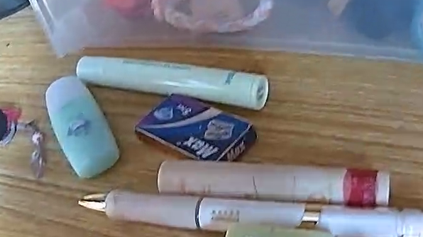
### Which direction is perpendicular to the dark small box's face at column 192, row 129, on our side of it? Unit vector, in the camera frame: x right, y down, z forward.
[-0.22, -0.73, -0.65]

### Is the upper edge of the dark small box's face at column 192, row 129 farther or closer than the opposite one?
farther

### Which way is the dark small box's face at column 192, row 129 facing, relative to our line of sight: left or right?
left

